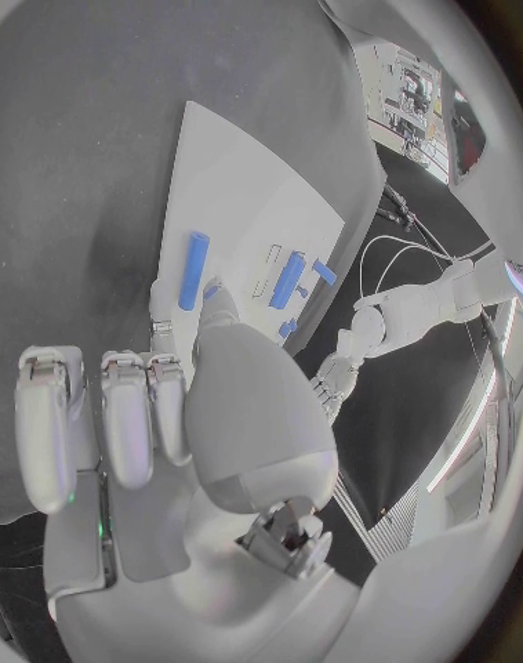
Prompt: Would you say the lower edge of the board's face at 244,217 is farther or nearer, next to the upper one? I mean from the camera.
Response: Farther.

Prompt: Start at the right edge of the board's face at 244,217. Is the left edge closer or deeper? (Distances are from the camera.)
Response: Closer.

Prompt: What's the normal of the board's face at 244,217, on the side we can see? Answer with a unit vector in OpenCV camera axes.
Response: (0.70, 0.62, -0.36)

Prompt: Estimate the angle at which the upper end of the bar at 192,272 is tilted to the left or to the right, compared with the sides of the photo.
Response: 13 deg to the right.

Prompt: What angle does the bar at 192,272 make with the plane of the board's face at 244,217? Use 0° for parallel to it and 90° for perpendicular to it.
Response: 4 deg.

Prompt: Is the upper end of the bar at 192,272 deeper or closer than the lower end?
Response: Closer.

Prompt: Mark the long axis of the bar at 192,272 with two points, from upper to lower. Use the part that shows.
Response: 201,233 and 184,310

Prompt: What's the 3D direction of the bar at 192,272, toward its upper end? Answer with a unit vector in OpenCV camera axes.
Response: (0.45, -0.72, -0.53)

